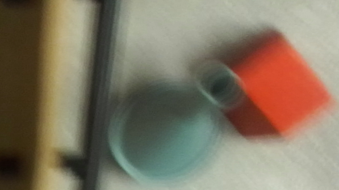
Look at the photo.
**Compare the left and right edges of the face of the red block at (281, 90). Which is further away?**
Right.

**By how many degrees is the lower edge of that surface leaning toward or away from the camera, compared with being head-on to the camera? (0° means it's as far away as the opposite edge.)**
Away by 7°.

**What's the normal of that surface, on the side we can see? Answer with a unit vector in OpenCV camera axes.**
[0.24, 0.10, -0.97]

